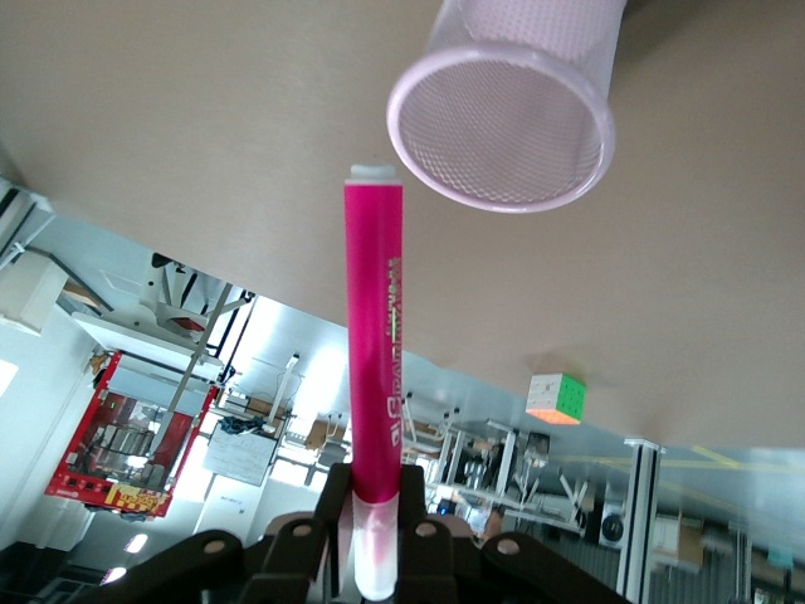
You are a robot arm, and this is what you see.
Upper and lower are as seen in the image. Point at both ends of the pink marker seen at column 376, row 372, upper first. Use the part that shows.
column 372, row 166 and column 381, row 599
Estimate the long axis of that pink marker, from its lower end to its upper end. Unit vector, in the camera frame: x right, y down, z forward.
(-0.01, -0.98, -0.22)
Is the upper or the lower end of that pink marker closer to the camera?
upper
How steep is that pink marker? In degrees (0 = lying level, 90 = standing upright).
52°
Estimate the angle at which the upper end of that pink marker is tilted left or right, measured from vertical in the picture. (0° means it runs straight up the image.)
left by 1°
